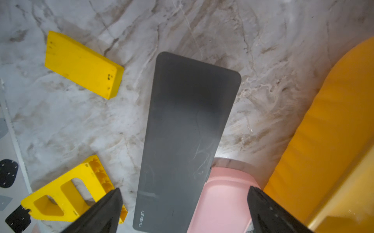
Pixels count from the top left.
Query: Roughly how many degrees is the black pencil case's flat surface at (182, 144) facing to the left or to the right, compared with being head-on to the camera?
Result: 4° to the left
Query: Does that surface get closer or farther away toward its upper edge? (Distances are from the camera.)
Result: closer
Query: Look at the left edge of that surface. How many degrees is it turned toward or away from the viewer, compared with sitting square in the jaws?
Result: 2° away from the viewer
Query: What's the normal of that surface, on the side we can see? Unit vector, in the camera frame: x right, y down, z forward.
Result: (-0.02, 0.32, -0.95)
